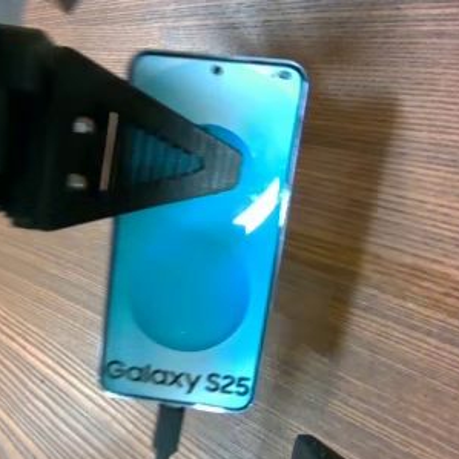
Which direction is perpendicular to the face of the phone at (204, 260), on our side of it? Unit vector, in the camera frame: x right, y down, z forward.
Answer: [0.06, 0.14, -0.99]
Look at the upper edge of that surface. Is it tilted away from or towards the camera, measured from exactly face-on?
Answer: Towards.
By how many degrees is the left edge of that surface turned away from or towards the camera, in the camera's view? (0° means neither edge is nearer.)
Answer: Towards by 1 degree.
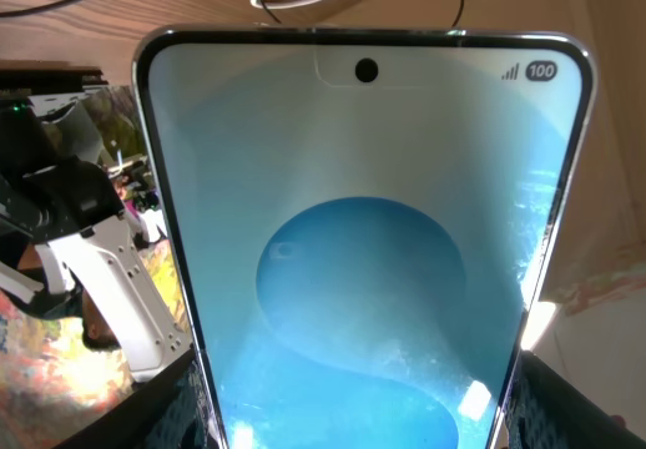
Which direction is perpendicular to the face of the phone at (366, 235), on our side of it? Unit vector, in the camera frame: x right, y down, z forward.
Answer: [-0.06, 0.40, -0.91]
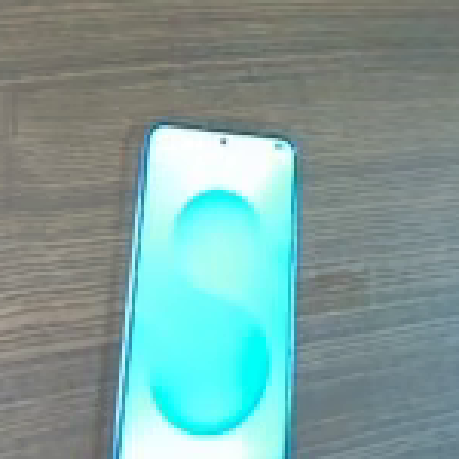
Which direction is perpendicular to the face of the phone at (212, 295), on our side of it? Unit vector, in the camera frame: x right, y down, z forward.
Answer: [0.33, -0.10, -0.94]
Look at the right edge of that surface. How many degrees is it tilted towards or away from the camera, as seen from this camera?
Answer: Away by 18 degrees.
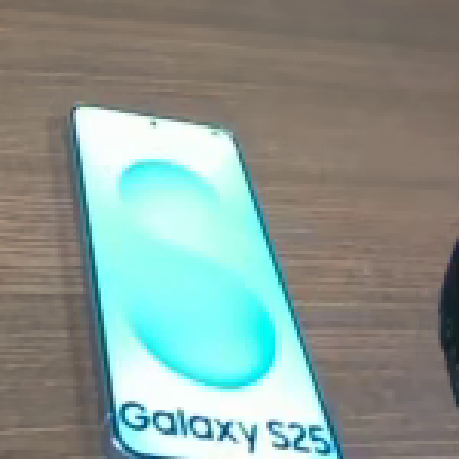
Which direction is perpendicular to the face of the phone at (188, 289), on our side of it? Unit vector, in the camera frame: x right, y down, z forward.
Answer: [0.36, -0.67, -0.65]
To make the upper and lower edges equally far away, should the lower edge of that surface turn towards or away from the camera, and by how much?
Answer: Turn it away from the camera by 42 degrees.
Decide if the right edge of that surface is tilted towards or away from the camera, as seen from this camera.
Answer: Away.
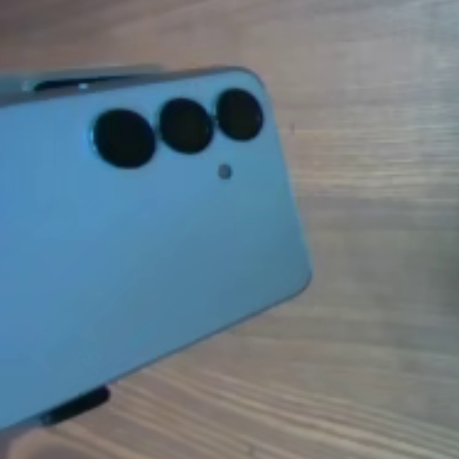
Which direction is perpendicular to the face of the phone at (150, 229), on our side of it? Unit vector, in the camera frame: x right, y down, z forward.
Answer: [0.59, 0.09, -0.81]
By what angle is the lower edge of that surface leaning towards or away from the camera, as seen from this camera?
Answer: Away by 6 degrees.
